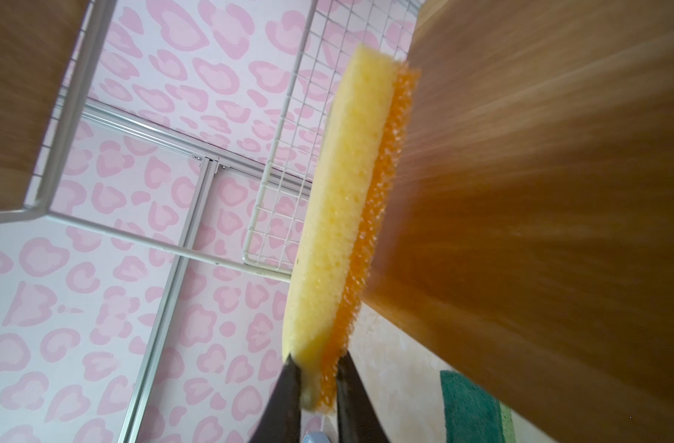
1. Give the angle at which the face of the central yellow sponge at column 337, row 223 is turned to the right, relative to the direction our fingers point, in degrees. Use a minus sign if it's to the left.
-3
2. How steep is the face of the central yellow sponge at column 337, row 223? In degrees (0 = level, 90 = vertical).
69 degrees
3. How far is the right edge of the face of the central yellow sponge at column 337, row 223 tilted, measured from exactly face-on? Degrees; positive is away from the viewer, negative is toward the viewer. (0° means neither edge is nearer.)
3
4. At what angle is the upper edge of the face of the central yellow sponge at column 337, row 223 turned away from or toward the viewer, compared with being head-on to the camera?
Toward by 4 degrees
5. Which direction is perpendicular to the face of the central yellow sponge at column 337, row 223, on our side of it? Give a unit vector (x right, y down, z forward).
[0.04, 0.06, -1.00]
